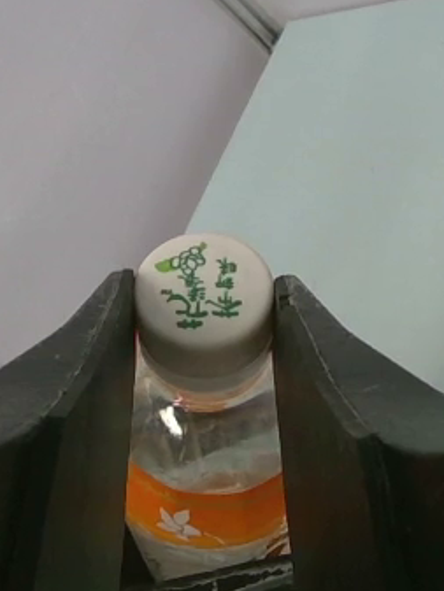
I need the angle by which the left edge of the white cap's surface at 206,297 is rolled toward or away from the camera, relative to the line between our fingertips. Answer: 0°
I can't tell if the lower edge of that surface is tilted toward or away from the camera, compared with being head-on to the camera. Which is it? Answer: toward the camera
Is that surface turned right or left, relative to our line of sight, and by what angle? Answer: 1° left
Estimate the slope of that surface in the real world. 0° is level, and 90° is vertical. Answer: 41°
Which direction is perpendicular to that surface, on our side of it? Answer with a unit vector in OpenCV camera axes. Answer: x=0.01, y=-0.44, z=-0.90
